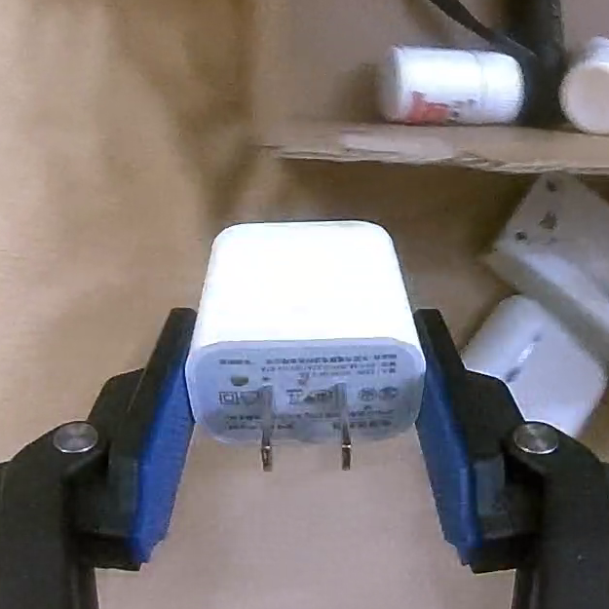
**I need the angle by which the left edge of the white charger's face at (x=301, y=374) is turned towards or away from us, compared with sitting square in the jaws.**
Away from us by 1 deg.

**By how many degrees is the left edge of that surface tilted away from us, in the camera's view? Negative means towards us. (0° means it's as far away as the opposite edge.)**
0

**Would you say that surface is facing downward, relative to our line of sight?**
Yes.

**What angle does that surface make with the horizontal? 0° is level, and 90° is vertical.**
26 deg.

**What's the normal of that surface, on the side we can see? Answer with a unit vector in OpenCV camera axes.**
(0.00, 0.43, -0.91)

